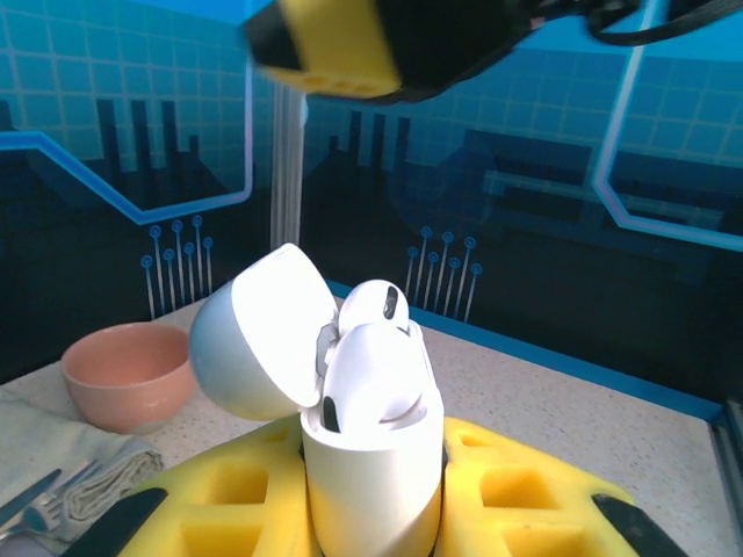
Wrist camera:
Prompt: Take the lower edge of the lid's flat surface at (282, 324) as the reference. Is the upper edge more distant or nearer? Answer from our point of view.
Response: more distant

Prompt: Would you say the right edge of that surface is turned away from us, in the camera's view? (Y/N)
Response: Y

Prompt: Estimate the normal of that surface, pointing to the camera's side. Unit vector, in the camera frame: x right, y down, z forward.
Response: [0.84, -0.44, -0.32]

